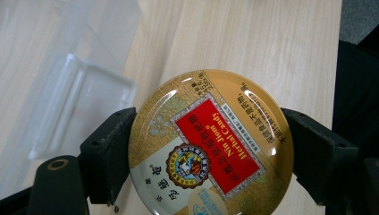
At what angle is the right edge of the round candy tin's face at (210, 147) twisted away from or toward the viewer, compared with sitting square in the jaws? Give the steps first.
Normal (right, down, forward): (-0.03, -0.09, -1.00)
Line between the fingertips: (1.00, 0.00, 0.00)
Result: toward by 2°
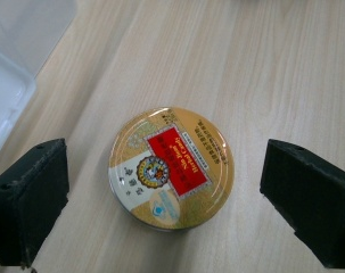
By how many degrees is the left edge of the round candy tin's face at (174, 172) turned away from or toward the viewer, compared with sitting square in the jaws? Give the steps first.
Normal (right, down, forward): (0.14, -0.38, -0.92)
Line between the fingertips: (0.99, 0.00, 0.12)
Result: toward by 2°
